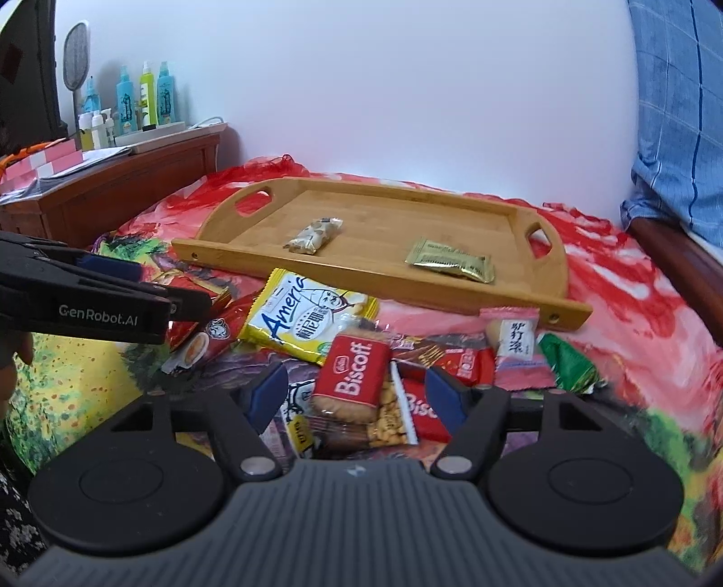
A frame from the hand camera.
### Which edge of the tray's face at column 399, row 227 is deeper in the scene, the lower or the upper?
The upper edge.

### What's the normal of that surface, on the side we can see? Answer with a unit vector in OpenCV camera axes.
(0.03, -0.84, -0.54)

